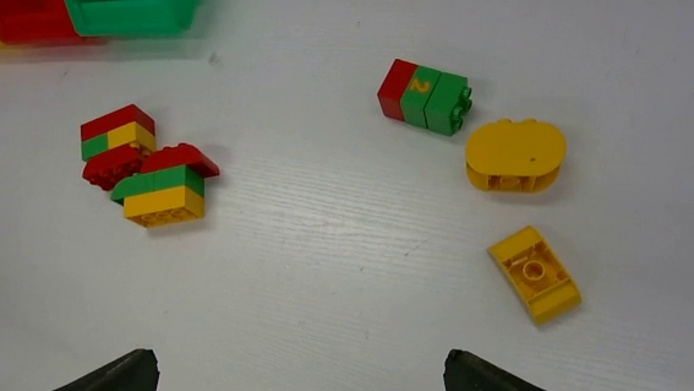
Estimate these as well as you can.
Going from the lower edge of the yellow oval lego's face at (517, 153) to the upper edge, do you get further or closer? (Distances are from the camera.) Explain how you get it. Normal (right, down, forward): [-0.25, -0.36, -0.90]
Result: further
